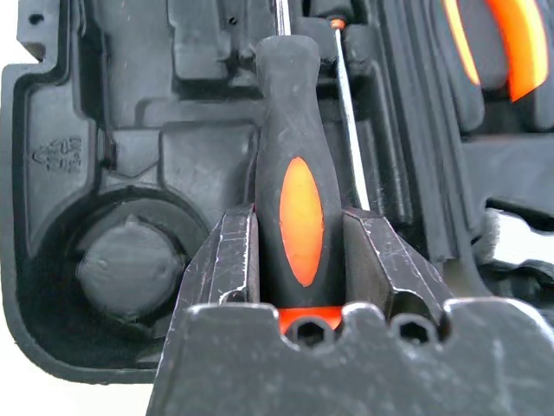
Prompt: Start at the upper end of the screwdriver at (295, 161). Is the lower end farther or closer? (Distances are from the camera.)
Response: closer

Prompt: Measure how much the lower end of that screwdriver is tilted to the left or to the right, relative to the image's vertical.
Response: right by 7 degrees

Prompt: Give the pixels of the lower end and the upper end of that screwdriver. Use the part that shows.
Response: (311, 307) and (276, 0)

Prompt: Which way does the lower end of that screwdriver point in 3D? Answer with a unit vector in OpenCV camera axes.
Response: (0.10, 0.97, -0.22)

